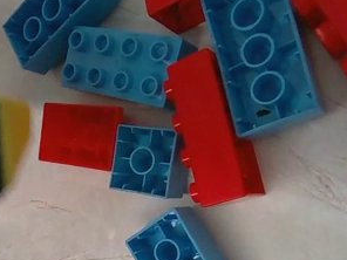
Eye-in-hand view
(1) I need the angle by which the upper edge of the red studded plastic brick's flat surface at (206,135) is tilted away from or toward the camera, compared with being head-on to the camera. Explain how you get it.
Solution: Normal (right, down, forward): [-0.43, -0.11, -0.90]
Result: 6 degrees away from the camera
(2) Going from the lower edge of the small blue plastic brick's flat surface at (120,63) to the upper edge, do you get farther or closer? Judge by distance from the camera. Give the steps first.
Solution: Normal (right, down, forward): [-0.42, -0.12, -0.90]
Result: farther
